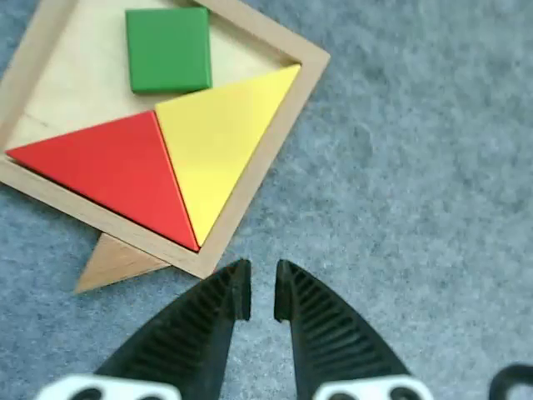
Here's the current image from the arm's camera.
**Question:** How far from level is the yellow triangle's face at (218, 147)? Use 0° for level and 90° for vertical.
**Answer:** 1°.

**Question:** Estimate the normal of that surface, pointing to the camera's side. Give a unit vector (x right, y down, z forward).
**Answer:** [0.06, 0.11, -0.99]

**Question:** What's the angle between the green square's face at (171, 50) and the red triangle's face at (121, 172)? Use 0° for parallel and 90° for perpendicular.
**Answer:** 1°.

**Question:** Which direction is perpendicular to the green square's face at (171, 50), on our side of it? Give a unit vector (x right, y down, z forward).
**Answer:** [0.06, 0.10, -0.99]

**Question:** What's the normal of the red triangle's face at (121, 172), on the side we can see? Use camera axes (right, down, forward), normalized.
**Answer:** [0.05, 0.10, -0.99]

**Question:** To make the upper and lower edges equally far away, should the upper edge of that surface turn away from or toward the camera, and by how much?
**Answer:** Turn it 2° away from the camera.

